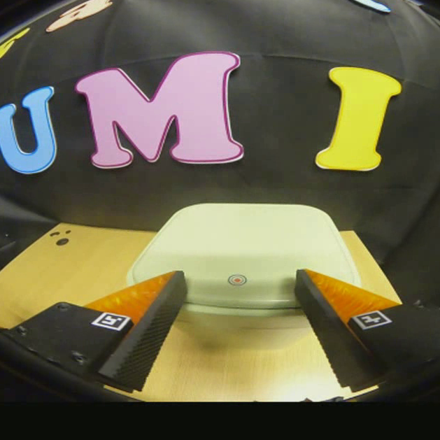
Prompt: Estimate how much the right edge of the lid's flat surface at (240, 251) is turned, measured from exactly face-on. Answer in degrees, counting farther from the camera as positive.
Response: -1

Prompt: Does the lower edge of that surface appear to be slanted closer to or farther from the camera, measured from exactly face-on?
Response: Closer.

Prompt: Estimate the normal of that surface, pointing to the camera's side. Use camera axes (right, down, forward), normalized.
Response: (-0.05, -0.87, -0.48)

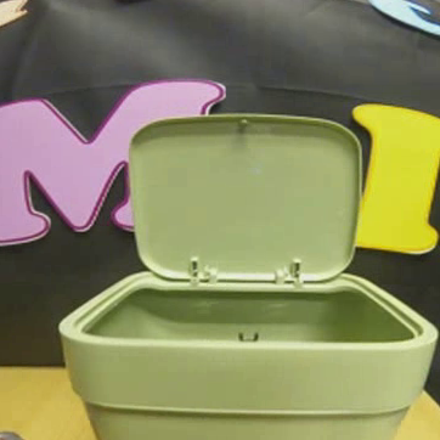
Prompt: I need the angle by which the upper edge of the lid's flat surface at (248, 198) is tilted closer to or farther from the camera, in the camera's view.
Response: 4 degrees closer.

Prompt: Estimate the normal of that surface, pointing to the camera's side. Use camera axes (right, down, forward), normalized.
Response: (-0.02, 0.12, -0.99)

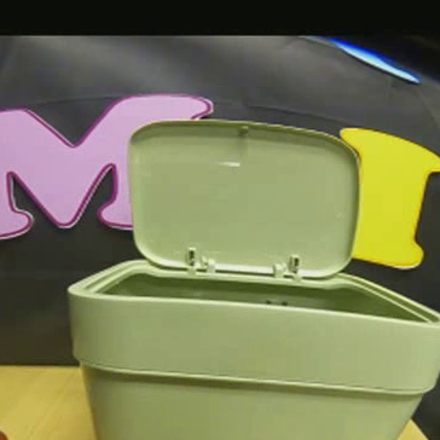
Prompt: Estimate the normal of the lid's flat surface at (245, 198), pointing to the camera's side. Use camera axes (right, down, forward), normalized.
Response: (0.05, 0.07, -1.00)

